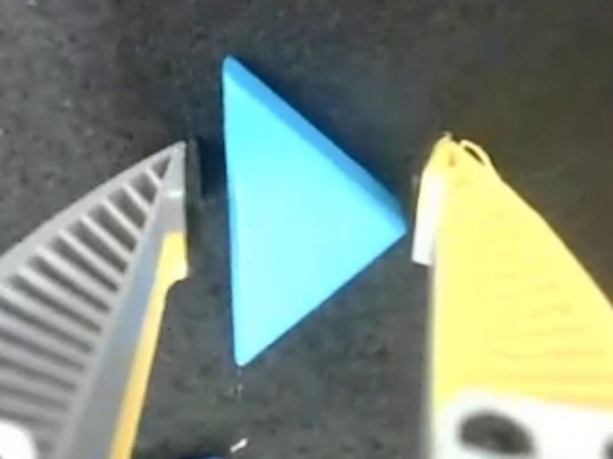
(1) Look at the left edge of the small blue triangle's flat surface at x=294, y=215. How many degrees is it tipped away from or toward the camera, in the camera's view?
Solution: 1° toward
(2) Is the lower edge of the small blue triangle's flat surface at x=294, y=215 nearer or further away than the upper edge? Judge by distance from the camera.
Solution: Further away
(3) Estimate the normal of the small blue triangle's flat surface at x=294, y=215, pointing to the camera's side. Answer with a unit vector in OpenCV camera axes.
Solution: (0.02, 0.52, -0.85)
